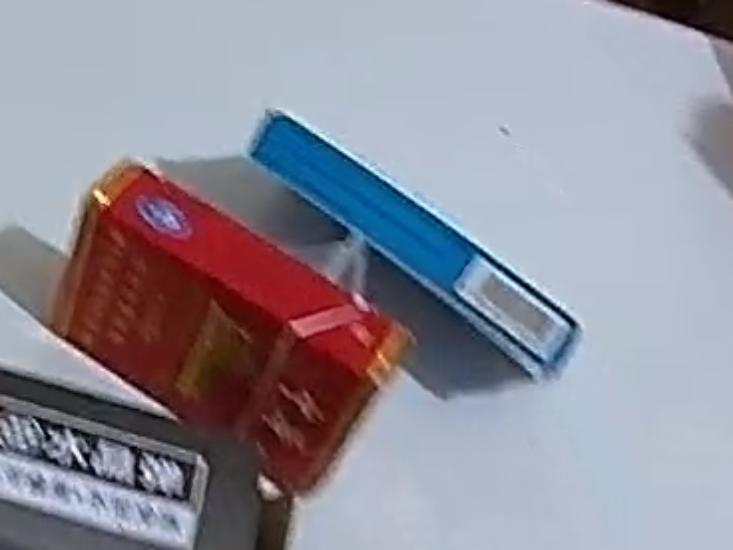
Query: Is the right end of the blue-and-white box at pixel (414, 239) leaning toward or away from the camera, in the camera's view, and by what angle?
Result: 7 deg toward the camera.
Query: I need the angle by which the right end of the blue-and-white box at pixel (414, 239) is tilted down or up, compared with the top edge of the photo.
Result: 36 deg down.
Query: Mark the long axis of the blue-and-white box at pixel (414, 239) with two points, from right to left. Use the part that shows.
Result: (568, 356) and (256, 130)
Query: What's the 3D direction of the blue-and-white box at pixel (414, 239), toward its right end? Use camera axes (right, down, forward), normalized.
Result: (0.81, 0.58, -0.13)
